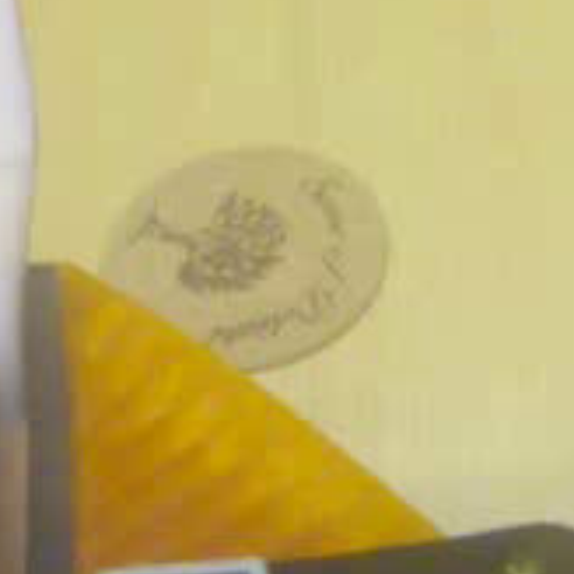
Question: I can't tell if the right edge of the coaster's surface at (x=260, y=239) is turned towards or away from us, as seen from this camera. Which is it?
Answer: towards us

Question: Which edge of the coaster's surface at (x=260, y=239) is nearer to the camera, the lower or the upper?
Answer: the lower edge

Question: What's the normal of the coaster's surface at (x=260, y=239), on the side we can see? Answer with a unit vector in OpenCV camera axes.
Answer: [-0.11, -0.46, -0.88]

